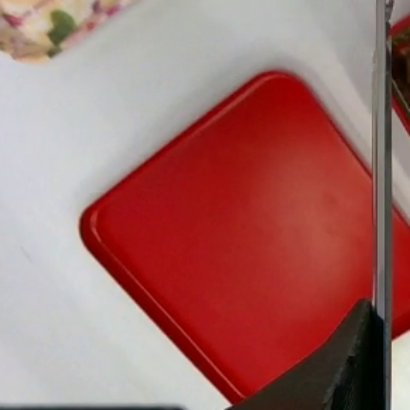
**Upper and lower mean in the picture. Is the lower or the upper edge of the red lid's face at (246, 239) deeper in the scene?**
lower

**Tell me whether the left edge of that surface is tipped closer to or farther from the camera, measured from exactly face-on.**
farther

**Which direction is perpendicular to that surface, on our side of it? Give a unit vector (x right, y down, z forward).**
x=-0.39, y=0.30, z=-0.87

